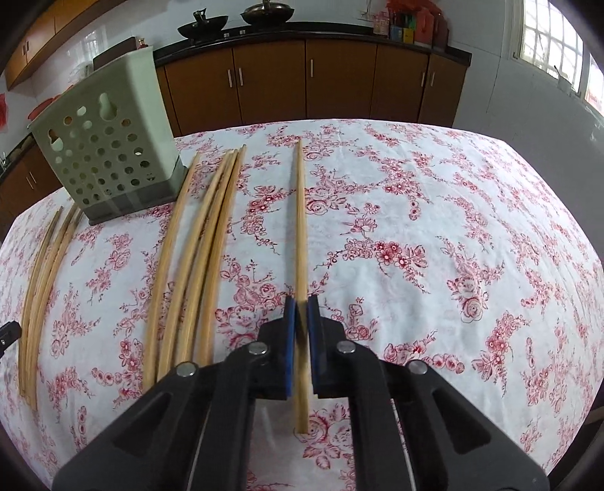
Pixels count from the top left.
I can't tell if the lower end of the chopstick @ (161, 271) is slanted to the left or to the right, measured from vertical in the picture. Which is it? left
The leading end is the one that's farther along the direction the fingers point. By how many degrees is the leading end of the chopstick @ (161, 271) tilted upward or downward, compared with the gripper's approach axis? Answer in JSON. {"direction": "up", "degrees": 38}
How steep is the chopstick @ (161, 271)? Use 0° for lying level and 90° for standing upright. 0 degrees
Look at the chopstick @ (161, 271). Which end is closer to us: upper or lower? lower
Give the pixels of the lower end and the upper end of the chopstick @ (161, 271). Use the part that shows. (149, 394) and (199, 152)
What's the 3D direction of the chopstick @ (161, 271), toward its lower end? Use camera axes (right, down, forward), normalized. (0.14, 0.79, -0.60)
